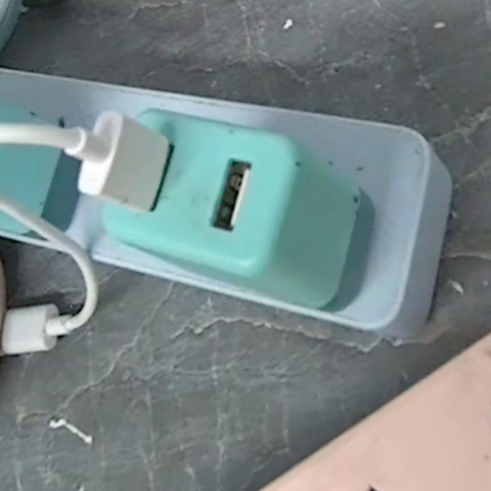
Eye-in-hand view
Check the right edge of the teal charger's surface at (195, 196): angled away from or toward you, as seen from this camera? toward me
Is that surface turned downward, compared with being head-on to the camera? no
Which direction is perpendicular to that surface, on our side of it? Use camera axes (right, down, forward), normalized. x=-0.43, y=-0.19, z=-0.88
